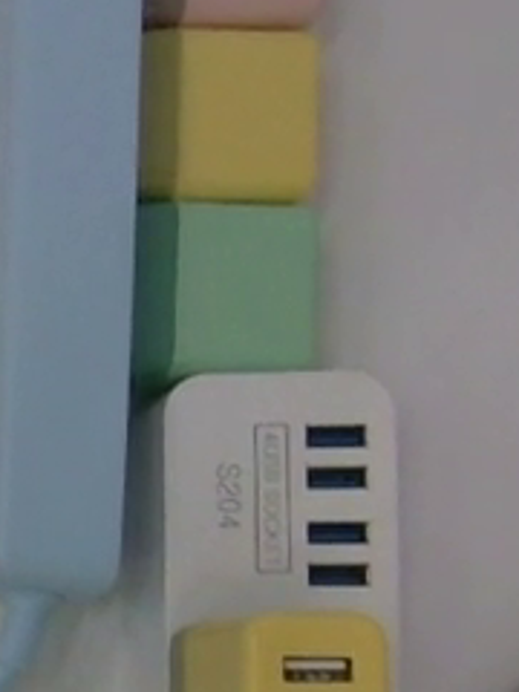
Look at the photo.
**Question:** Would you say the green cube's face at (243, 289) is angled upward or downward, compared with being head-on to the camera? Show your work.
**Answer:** Normal (right, down, forward): (0.46, -0.25, -0.85)
Result: Up.

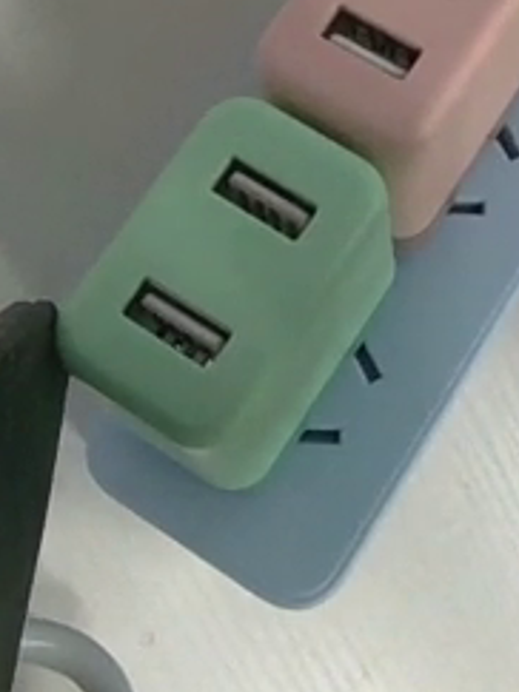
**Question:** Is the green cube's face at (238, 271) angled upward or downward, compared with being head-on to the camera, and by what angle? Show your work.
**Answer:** Normal (right, down, forward): (-0.04, -0.21, -0.98)
Result: 16° up.

